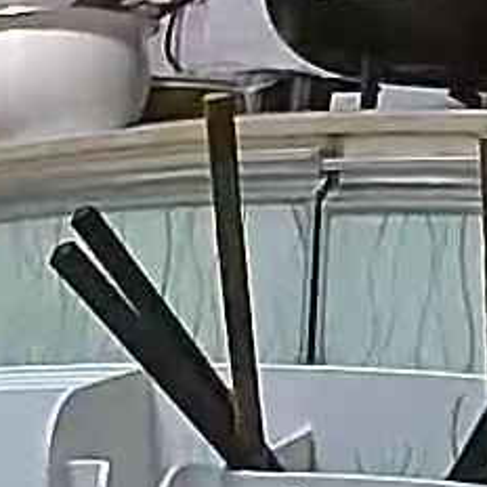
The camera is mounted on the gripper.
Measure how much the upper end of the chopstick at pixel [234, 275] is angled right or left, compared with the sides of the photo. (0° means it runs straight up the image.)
Left by 6 degrees.
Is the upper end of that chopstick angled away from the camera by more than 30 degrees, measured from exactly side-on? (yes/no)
No.
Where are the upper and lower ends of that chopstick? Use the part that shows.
[217, 95] and [254, 457]
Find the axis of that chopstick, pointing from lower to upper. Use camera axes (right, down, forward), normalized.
[-0.10, -0.93, -0.34]
